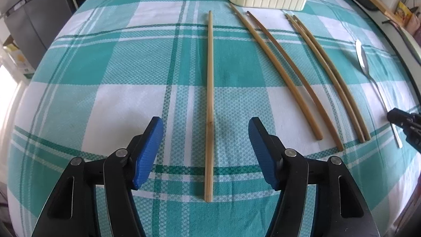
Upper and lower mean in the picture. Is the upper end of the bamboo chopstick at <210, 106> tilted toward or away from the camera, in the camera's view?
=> away
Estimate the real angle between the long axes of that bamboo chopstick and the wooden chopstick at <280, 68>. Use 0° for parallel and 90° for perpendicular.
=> 18°
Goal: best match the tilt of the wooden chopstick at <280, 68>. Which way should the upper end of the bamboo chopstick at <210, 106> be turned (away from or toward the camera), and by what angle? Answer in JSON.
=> {"turn": "toward", "degrees": 2}
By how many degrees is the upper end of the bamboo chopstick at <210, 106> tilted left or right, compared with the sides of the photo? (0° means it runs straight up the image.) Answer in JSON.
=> {"direction": "right", "degrees": 1}
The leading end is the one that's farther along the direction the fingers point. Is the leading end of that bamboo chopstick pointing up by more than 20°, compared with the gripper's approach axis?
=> yes
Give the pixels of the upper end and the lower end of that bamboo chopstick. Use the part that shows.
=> <210, 10> and <208, 201>
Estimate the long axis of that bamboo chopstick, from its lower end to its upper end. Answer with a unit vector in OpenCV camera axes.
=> x=0.01, y=-0.93, z=0.37
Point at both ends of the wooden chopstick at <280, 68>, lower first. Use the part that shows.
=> <320, 139> and <229, 3>
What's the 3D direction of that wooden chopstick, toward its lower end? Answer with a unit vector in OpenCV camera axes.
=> x=0.31, y=0.88, z=-0.35
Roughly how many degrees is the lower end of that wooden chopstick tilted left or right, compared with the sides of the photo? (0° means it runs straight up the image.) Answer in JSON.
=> {"direction": "right", "degrees": 34}
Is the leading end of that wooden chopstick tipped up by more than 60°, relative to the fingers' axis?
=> no
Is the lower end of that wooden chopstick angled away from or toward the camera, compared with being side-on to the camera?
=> toward
